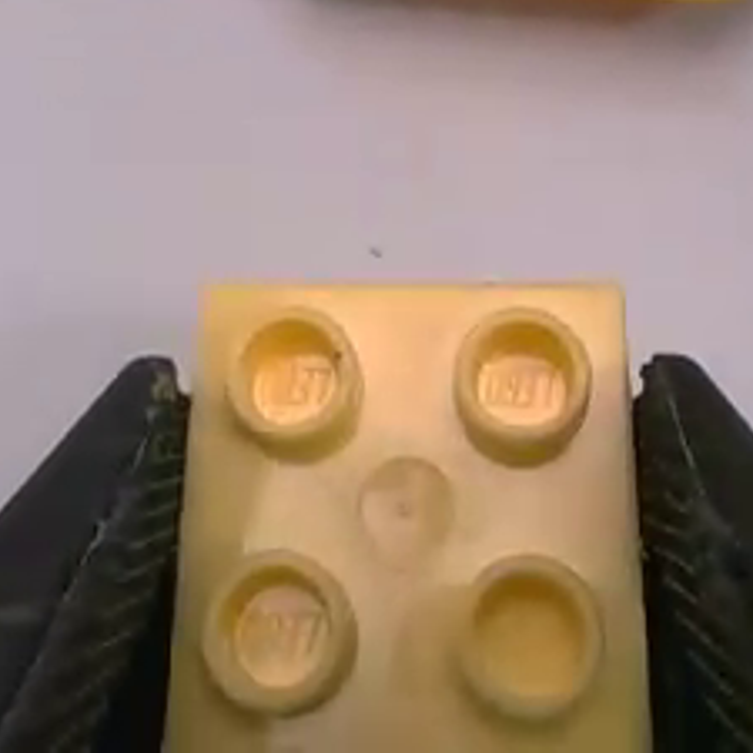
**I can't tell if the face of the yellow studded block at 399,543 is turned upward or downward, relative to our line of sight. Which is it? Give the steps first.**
Normal (right, down, forward): (-0.06, -0.26, -0.96)
Result: upward

